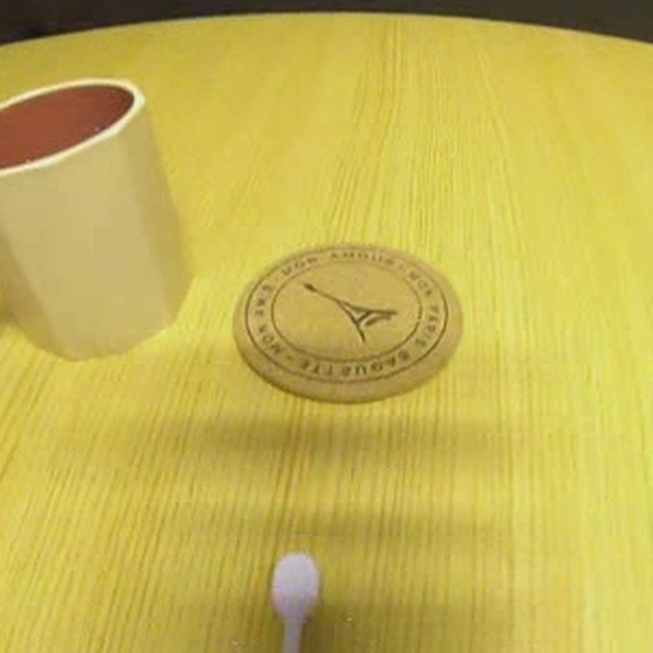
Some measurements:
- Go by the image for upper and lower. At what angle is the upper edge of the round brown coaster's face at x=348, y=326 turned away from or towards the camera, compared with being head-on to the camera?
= 46 degrees away
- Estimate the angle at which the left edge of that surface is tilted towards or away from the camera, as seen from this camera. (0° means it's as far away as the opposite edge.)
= 4 degrees away
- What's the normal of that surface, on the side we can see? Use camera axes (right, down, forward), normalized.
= [-0.08, -0.71, -0.70]
